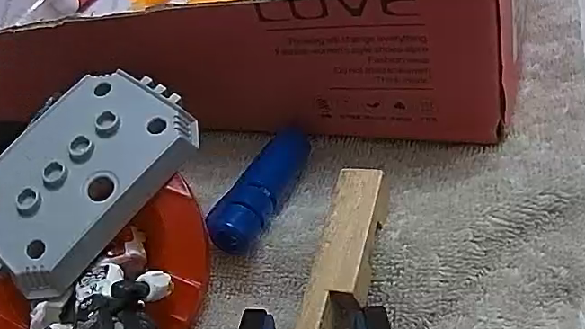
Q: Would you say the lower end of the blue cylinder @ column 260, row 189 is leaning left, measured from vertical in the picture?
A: yes
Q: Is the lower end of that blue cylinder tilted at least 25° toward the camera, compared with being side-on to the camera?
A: yes
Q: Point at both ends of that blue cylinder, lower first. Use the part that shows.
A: column 219, row 249 and column 302, row 130
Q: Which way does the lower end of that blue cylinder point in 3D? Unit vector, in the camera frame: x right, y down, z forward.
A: (-0.40, 0.60, -0.69)
